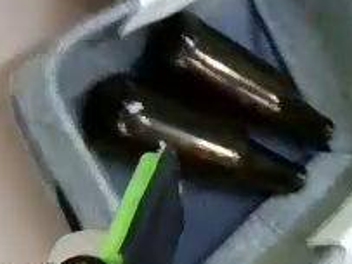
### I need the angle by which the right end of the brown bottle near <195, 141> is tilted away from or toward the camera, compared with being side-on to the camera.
39 deg away from the camera

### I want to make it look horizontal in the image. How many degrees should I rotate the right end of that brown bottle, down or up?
turn it 24 deg up

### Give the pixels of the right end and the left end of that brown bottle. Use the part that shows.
<302, 187> and <88, 93>

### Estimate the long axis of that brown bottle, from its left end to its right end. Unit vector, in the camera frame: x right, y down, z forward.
x=0.75, y=0.33, z=0.58

